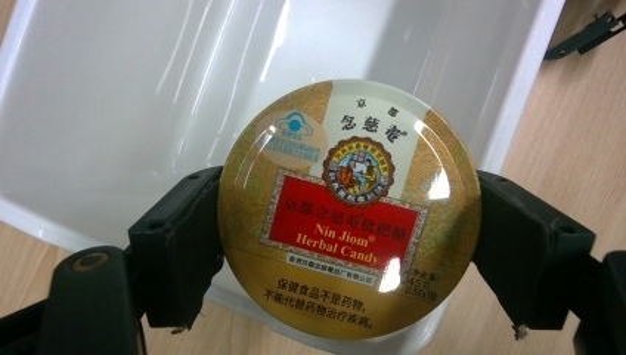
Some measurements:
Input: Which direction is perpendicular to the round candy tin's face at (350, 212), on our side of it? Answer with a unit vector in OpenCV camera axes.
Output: (-0.04, 0.09, -1.00)
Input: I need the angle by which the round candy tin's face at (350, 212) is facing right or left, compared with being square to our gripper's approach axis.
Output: Left by 2 degrees.
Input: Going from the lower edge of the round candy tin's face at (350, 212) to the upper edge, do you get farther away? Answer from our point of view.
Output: No.
